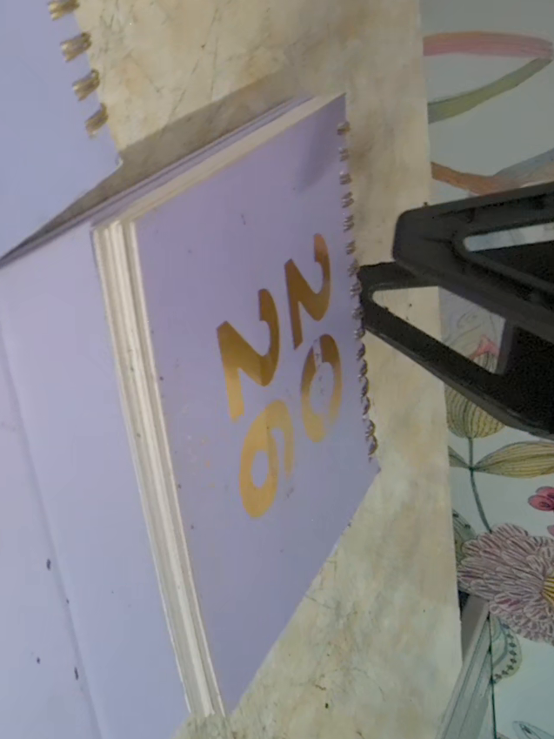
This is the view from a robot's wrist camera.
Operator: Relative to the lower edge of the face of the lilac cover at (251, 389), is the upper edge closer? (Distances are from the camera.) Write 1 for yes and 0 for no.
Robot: 1
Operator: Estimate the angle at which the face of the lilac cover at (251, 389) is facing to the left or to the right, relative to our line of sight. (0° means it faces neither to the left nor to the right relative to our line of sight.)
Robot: Right by 66 degrees
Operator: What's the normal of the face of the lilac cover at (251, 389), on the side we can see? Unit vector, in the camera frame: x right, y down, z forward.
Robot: x=0.92, y=0.12, z=-0.38
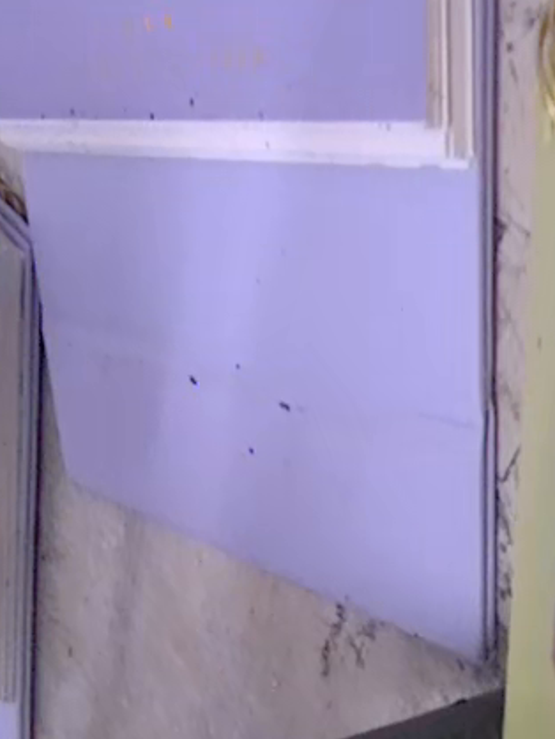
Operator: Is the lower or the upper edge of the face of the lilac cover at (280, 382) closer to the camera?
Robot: Upper
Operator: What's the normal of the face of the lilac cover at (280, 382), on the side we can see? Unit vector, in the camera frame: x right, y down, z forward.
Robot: x=-0.83, y=0.13, z=-0.55
